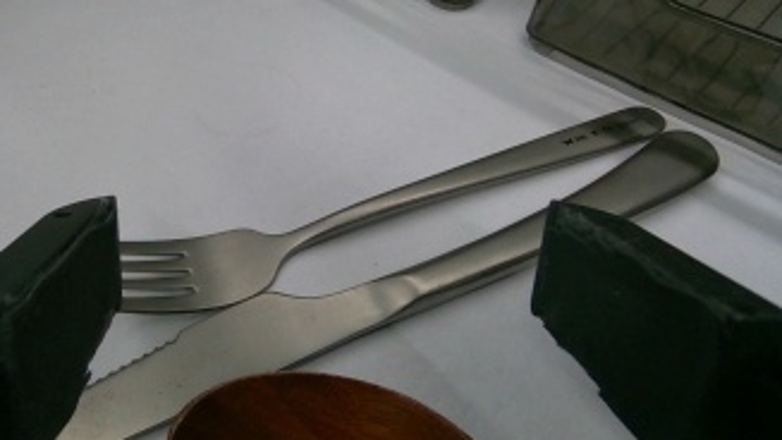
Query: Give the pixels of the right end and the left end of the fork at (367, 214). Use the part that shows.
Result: (654, 110) and (119, 304)
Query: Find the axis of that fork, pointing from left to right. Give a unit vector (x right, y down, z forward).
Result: x=0.88, y=-0.33, z=0.35
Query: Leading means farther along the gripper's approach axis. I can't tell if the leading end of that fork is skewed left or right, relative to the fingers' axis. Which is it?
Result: right
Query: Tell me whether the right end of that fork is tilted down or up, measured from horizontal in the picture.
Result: up
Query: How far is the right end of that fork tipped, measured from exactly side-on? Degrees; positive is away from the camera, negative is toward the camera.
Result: 23
